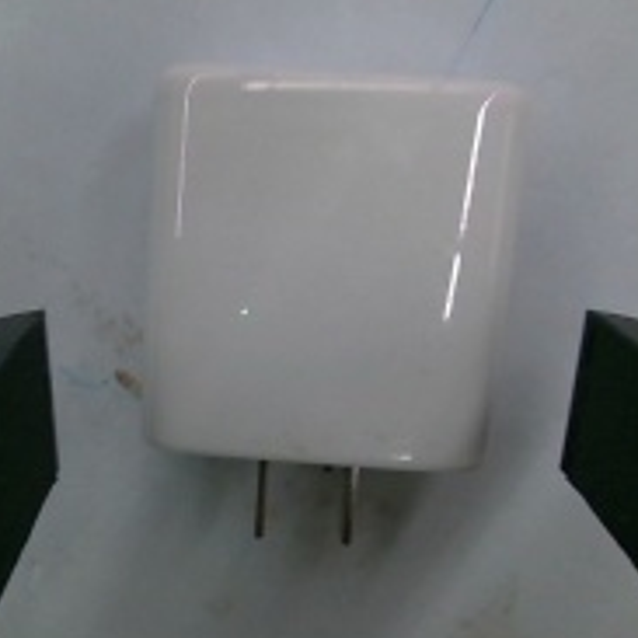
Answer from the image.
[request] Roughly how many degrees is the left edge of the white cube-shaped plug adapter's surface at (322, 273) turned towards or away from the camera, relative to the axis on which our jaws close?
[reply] 3 deg away
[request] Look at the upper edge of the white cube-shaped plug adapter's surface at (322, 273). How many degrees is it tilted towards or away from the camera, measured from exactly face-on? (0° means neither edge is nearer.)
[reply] 2 deg towards
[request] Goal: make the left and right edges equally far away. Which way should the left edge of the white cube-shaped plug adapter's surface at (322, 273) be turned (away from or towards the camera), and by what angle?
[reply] turn it 3 deg away from the camera
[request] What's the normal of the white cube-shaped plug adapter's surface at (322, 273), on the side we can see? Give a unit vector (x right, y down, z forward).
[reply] x=0.04, y=0.10, z=-0.99
